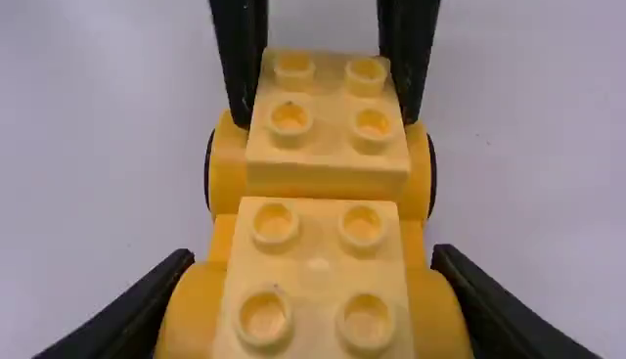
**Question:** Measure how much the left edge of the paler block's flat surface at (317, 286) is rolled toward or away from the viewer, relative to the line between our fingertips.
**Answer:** 0°

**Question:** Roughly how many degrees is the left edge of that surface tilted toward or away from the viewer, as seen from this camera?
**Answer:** away by 1°

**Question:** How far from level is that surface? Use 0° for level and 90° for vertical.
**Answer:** 1°

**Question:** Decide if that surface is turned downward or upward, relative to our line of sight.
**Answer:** up

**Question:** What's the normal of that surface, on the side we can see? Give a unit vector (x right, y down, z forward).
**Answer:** x=-0.02, y=-0.55, z=-0.83

